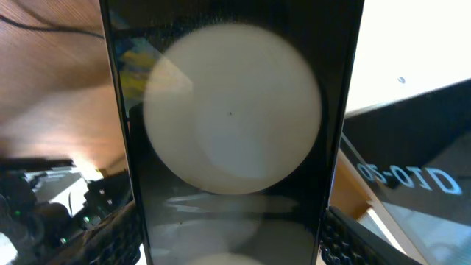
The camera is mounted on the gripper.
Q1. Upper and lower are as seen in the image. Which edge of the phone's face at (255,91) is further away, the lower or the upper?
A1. lower

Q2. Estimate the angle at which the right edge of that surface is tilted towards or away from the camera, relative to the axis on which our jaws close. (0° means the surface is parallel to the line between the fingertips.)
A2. 1° away

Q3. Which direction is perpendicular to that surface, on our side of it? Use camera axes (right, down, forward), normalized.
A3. [0.01, 0.36, -0.93]

